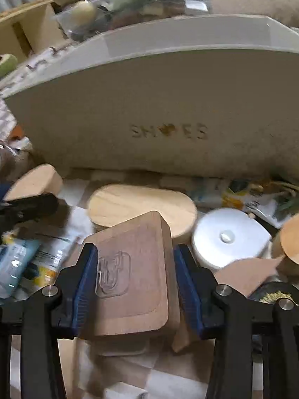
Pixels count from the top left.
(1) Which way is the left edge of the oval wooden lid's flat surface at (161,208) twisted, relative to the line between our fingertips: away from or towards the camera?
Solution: away from the camera
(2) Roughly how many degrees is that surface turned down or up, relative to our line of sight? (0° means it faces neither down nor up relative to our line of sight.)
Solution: 34 degrees up
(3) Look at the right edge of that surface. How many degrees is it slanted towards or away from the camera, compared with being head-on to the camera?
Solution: 6 degrees towards the camera
